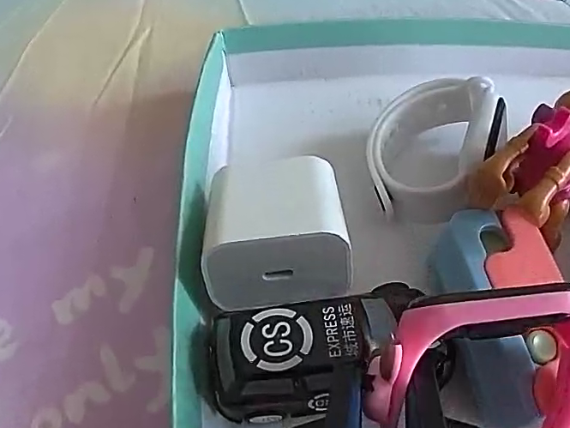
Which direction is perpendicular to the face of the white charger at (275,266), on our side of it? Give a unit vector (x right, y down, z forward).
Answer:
x=0.04, y=0.49, z=-0.87
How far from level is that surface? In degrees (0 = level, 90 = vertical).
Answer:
64 degrees
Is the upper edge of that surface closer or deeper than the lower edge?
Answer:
closer
